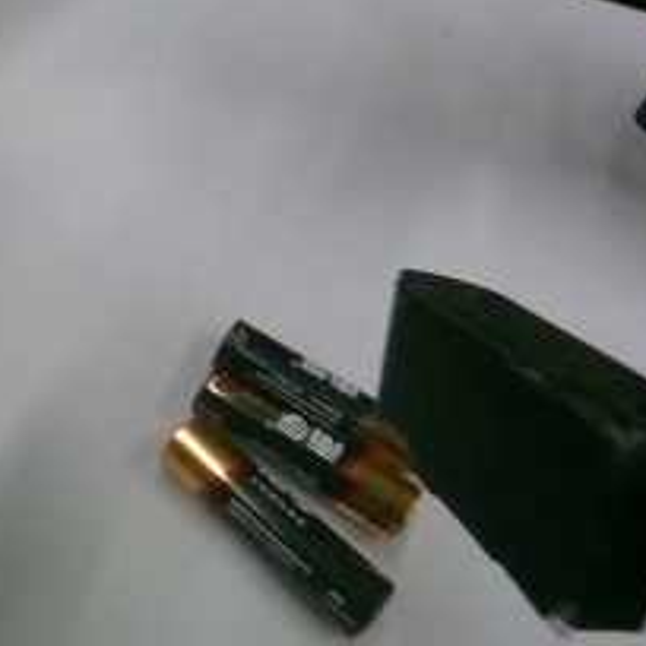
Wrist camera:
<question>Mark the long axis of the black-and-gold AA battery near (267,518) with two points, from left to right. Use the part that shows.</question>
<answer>(175,433) and (373,618)</answer>
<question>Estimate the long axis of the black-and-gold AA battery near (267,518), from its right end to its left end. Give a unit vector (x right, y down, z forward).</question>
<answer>(-0.78, -0.62, 0.10)</answer>
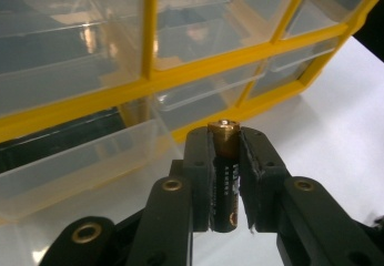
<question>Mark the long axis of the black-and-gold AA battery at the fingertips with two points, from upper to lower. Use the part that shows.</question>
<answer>(227,120) and (225,232)</answer>
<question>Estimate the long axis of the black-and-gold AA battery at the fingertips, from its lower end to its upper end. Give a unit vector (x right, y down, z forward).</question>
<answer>(-0.01, -0.98, -0.21)</answer>
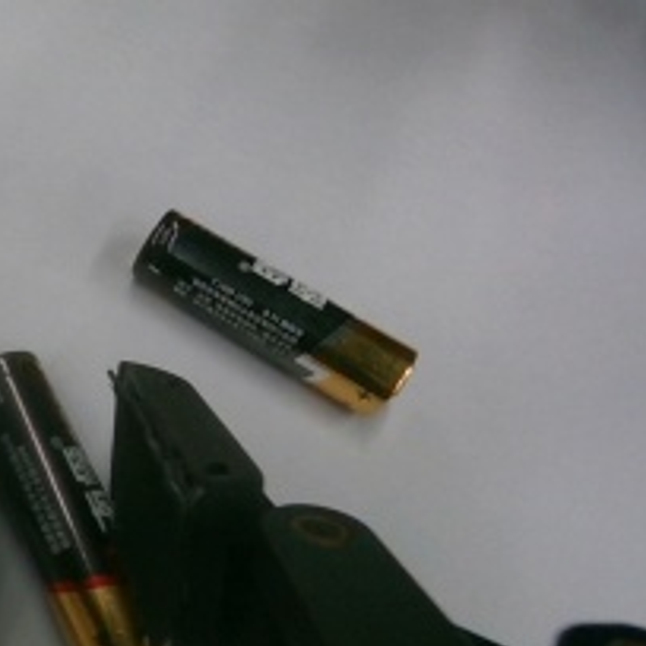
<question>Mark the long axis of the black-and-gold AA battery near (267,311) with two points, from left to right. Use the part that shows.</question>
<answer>(149,238) and (398,391)</answer>
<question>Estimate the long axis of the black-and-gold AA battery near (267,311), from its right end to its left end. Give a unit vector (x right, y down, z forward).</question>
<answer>(-0.82, -0.56, -0.13)</answer>
